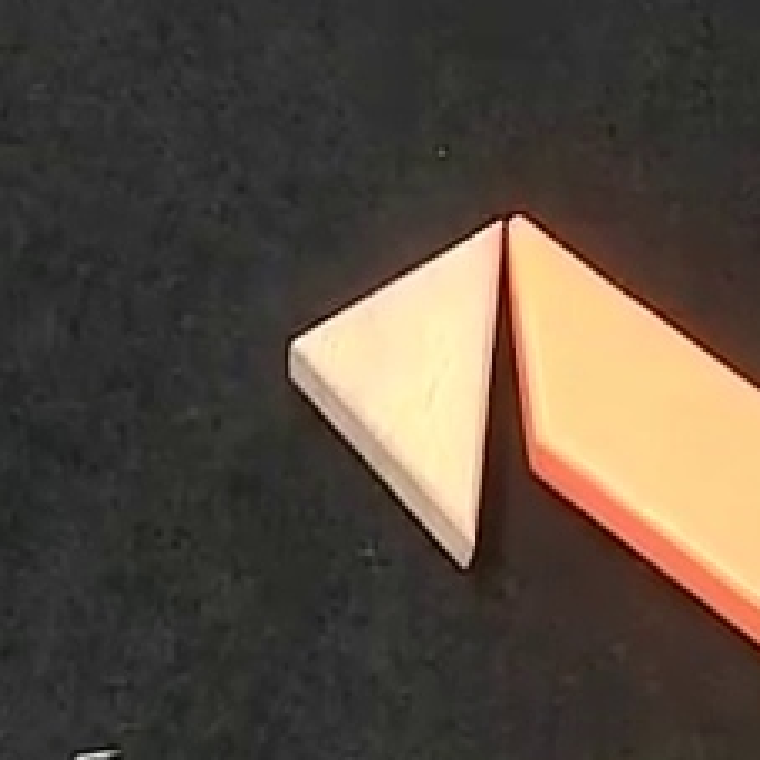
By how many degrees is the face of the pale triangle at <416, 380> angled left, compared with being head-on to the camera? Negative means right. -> 0
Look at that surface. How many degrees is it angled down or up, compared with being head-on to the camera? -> Up by 33 degrees.
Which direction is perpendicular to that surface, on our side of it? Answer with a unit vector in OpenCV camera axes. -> (-0.02, -0.54, -0.84)
